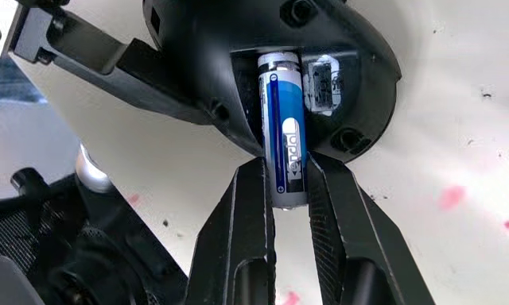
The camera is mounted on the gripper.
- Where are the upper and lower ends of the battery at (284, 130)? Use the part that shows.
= (279, 52) and (290, 208)
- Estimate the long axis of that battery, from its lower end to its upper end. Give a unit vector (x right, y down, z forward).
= x=-0.06, y=-1.00, z=0.06
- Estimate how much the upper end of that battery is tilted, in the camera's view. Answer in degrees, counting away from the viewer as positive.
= 7
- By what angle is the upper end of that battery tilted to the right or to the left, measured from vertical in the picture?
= 4 degrees left.
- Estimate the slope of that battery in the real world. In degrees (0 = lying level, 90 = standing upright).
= 14 degrees.
